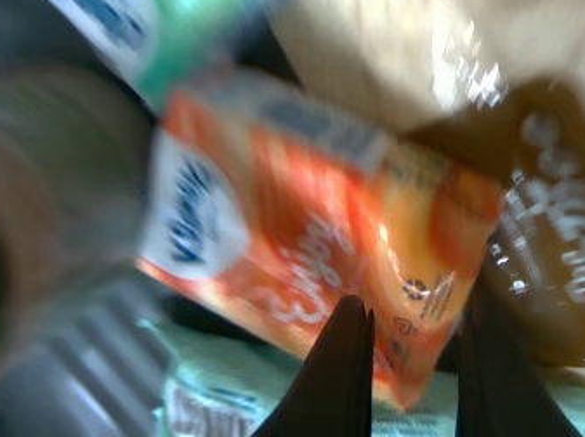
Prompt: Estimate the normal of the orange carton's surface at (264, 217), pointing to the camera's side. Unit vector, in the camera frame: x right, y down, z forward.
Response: (-0.58, 0.35, -0.73)

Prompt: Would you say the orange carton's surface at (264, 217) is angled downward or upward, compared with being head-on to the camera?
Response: Downward.

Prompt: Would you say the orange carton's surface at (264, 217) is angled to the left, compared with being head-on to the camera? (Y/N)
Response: Y

